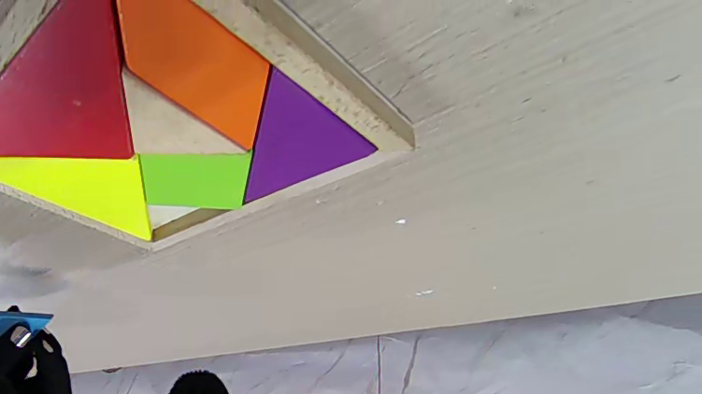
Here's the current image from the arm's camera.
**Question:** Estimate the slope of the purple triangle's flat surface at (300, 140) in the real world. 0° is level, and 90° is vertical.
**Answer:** 0°

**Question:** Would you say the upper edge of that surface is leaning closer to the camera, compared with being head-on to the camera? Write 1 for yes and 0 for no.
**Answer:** 1

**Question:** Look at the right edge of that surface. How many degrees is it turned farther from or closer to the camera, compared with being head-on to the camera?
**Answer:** 4° farther from the camera

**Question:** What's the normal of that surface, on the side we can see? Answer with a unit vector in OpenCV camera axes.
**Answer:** (0.06, 0.88, -0.47)

